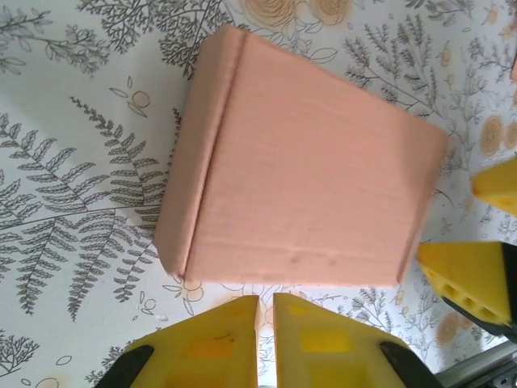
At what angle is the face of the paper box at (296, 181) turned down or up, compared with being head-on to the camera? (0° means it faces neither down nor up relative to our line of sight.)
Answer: 13° down
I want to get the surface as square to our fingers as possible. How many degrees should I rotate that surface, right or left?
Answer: turn it 30° left
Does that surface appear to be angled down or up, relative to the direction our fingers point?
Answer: up
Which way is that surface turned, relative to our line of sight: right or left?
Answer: right
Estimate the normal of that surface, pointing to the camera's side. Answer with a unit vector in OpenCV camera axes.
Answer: [0.47, 0.22, -0.85]
